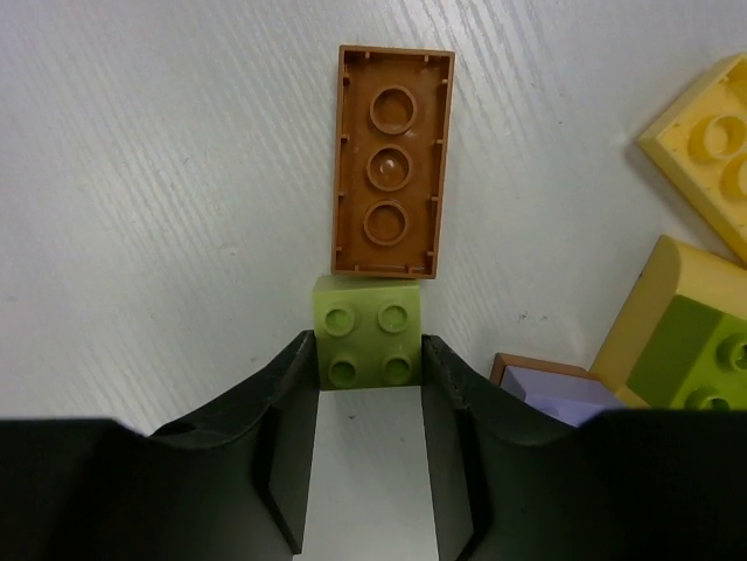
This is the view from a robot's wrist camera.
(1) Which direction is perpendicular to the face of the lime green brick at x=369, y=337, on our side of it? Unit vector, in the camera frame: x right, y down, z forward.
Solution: [0.02, 0.17, -0.98]
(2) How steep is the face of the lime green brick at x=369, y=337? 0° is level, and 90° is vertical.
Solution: 4 deg
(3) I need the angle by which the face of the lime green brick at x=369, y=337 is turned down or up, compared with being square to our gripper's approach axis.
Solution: 39 deg up
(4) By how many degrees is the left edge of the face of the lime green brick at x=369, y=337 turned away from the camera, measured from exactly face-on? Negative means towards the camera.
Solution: -1
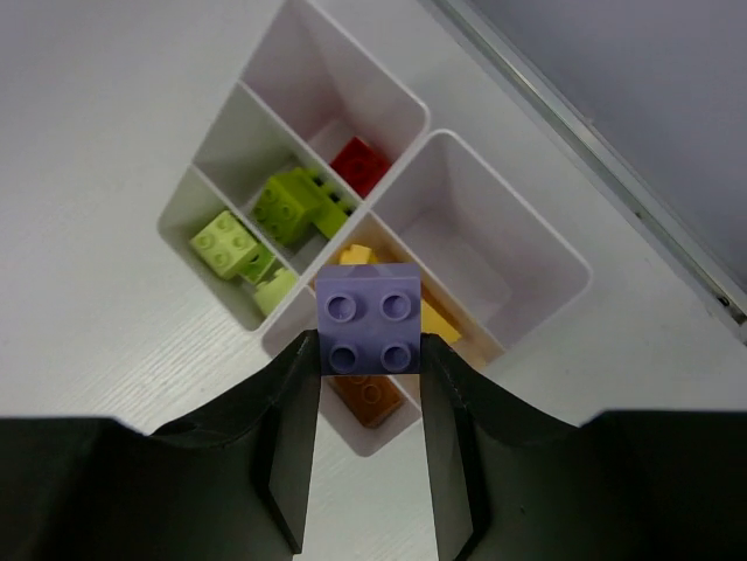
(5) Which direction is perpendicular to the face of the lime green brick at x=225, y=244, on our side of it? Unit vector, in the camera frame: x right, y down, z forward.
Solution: [-0.01, -0.13, -0.99]
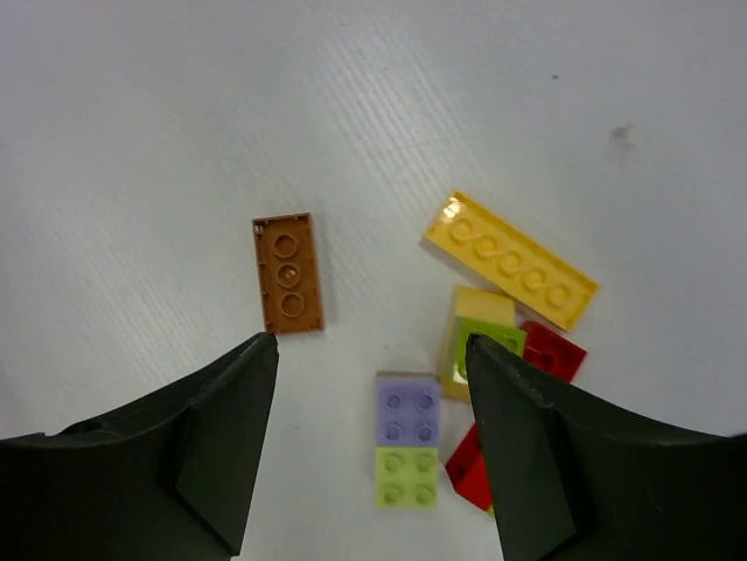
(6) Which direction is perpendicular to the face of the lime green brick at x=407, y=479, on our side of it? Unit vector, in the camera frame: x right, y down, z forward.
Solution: [0.03, 0.04, -1.00]
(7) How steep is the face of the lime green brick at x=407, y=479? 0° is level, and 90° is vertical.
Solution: 2 deg
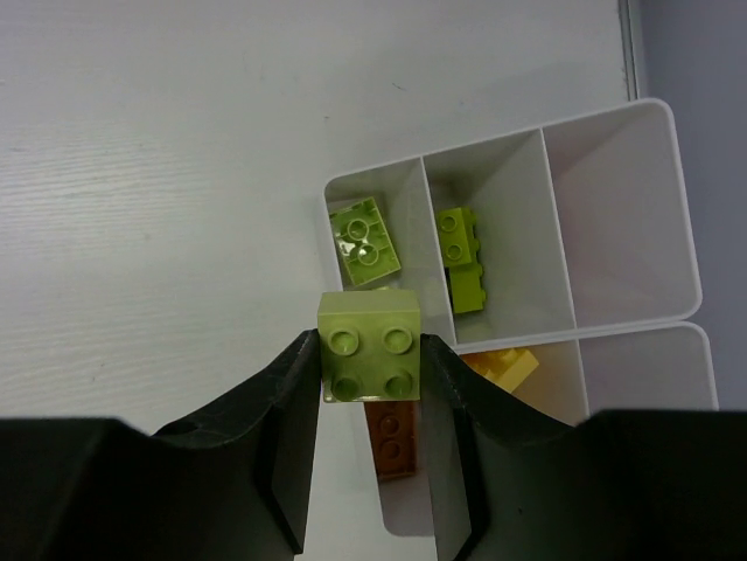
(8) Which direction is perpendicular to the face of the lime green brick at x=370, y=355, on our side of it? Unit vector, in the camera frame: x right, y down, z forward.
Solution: [0.04, 0.30, -0.95]
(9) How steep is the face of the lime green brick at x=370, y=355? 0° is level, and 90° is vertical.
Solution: 19 deg
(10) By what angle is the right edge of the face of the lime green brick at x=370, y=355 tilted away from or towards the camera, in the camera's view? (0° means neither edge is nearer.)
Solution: 2 deg away from the camera
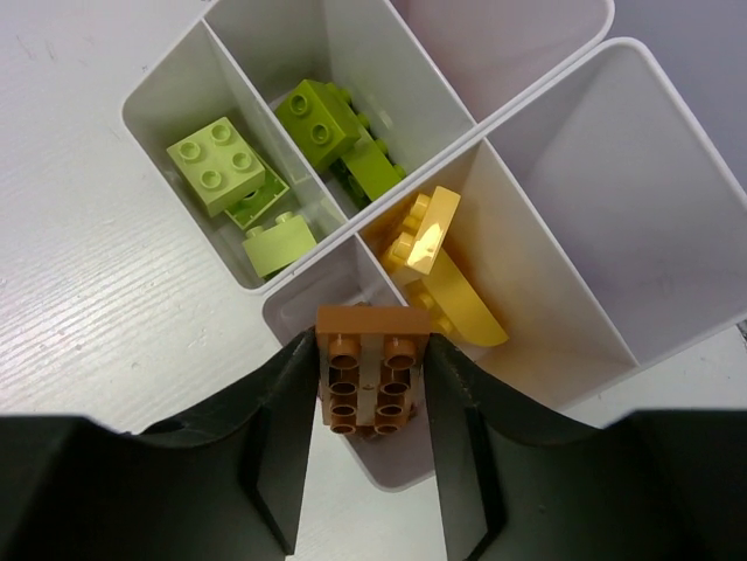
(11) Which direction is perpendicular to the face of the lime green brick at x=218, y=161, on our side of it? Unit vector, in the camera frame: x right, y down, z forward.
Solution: [0.26, -0.14, -0.95]
